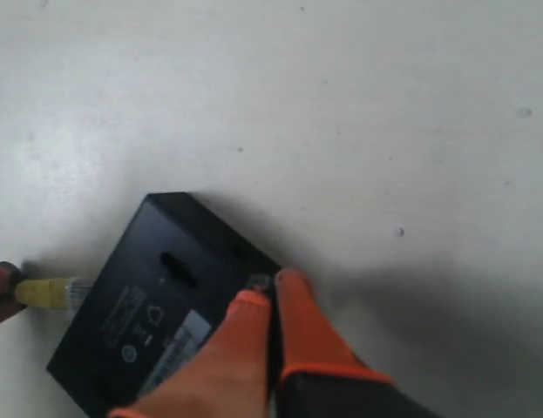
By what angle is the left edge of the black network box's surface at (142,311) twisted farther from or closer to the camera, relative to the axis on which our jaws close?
Farther by 22°.

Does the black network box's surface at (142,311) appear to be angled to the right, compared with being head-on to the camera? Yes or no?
No.

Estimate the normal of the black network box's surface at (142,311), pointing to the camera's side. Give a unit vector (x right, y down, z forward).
(-0.37, 0.02, -0.93)

